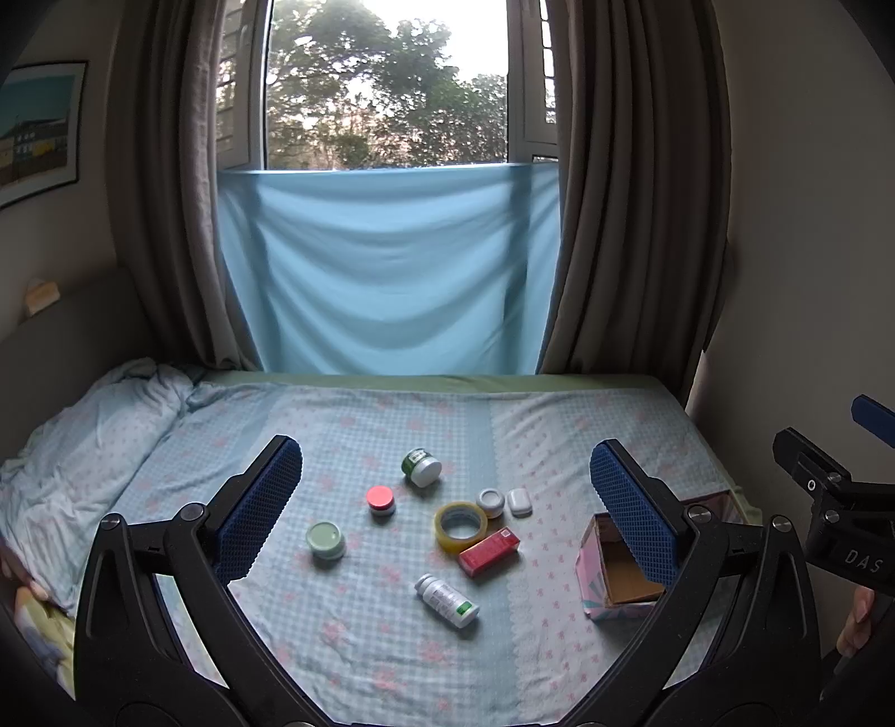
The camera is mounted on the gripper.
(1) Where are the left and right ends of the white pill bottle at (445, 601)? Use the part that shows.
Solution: (418, 579) and (472, 622)
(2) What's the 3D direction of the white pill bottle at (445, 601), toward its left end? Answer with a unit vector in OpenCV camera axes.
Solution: (-0.70, -0.28, 0.66)
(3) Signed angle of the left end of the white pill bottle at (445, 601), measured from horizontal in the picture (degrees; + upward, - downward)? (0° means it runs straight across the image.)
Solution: 39
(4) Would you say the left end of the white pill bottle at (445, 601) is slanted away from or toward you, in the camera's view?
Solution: away from me
